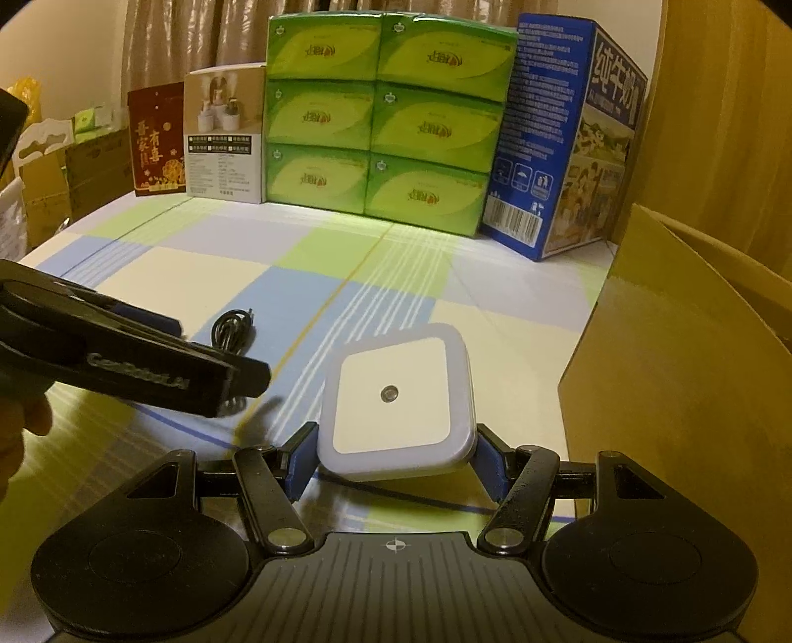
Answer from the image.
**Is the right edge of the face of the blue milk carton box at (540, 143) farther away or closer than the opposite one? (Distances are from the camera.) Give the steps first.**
Normal (right, down, forward): x=-0.74, y=0.31, z=-0.60
Result: Closer.

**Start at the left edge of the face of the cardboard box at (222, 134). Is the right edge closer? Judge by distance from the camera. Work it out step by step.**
Normal (right, down, forward): x=-0.23, y=0.54, z=-0.81
Result: Yes.

